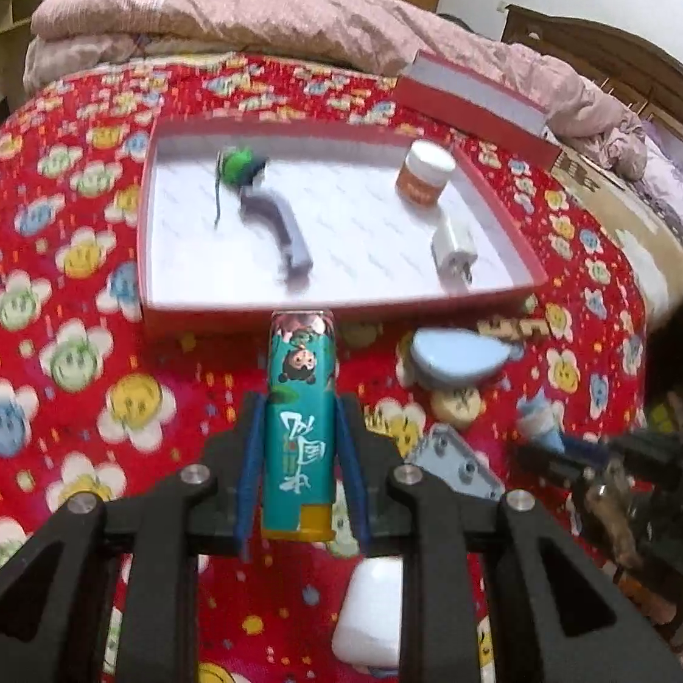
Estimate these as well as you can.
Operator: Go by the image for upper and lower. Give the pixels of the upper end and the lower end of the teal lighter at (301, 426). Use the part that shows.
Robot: (303, 310) and (298, 541)
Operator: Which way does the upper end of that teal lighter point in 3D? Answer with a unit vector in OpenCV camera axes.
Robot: (-0.03, -0.92, 0.39)
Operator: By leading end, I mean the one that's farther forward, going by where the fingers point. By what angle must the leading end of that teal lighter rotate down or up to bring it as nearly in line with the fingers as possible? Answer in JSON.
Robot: {"turn": "down", "degrees": 46}
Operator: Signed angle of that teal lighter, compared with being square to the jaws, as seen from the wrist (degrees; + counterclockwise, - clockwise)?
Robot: -2
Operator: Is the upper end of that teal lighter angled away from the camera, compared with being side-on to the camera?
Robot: yep
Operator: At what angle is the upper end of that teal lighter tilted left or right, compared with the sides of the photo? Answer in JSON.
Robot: {"direction": "right", "degrees": 1}
